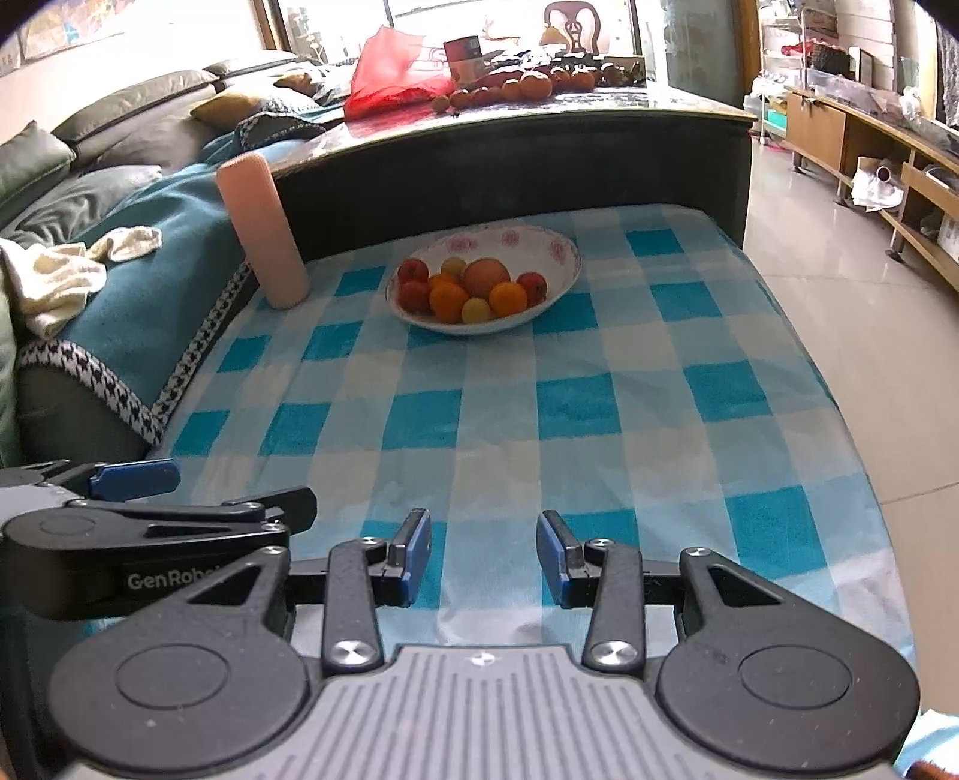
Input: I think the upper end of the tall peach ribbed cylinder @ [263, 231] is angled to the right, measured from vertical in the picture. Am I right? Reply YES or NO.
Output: NO
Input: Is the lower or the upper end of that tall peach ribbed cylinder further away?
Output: Lower
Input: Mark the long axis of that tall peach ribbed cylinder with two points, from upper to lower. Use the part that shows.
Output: [236, 157] and [293, 305]
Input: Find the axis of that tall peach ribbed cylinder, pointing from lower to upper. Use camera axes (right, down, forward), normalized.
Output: (-0.13, -0.71, -0.69)
